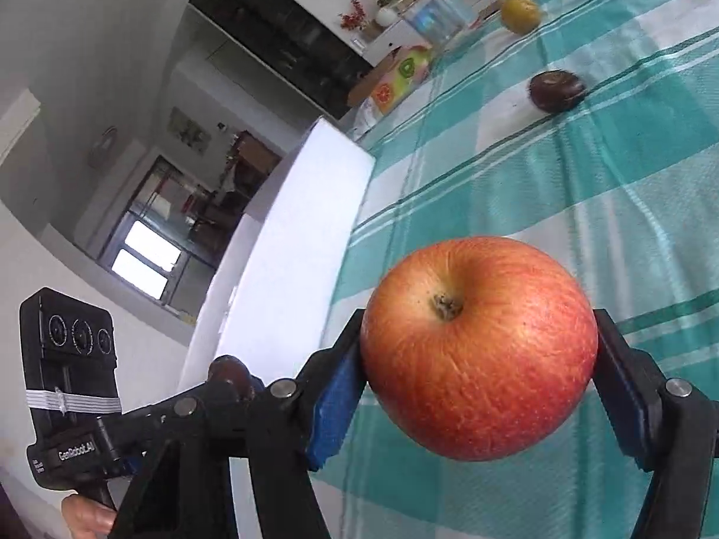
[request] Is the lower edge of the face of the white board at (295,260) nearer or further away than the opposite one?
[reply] nearer
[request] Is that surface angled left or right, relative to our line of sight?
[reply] right
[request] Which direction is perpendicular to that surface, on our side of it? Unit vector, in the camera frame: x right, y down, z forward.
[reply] (0.55, -0.25, -0.80)
